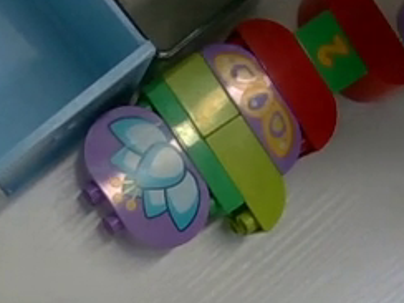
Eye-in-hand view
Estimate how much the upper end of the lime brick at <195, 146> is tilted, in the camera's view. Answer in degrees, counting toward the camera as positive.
-5
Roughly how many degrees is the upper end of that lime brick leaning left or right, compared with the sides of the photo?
34° left
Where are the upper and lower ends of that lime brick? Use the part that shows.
<153, 82> and <236, 209>
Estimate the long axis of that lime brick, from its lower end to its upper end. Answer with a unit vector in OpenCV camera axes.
[-0.56, -0.83, 0.07]
